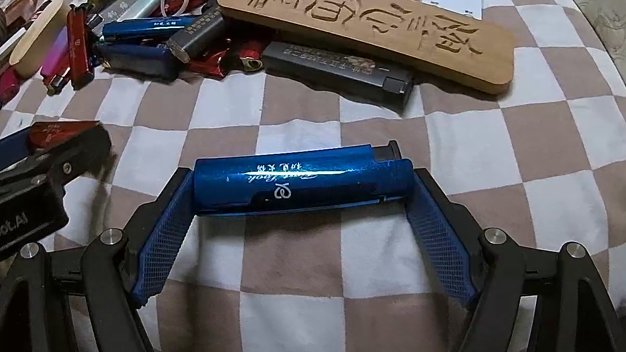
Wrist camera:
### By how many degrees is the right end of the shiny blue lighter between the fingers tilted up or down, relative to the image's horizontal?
up by 6 deg

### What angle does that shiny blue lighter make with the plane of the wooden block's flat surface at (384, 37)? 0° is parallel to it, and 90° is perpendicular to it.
3 deg

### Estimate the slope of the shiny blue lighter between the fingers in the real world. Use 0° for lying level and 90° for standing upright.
6 deg

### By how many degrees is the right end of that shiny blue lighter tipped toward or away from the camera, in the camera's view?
toward the camera by 2 deg

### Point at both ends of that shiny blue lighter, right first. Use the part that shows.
(412, 167) and (192, 189)

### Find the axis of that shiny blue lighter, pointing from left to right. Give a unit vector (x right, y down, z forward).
x=0.99, y=-0.11, z=0.00

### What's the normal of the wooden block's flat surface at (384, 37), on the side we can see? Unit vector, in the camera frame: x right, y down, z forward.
x=-0.08, y=-0.33, z=-0.94

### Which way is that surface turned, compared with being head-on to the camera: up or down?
up

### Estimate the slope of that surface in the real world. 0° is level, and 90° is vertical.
4 deg

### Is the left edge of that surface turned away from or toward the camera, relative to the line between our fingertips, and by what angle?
away from the camera by 6 deg

